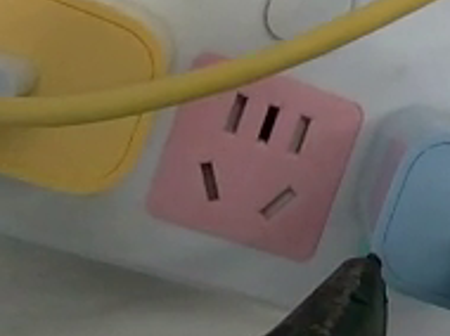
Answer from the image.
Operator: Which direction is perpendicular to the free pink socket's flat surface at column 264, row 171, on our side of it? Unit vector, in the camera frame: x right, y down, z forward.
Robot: [-0.06, 0.20, -0.98]
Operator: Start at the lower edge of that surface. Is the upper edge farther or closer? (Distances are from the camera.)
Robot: Closer
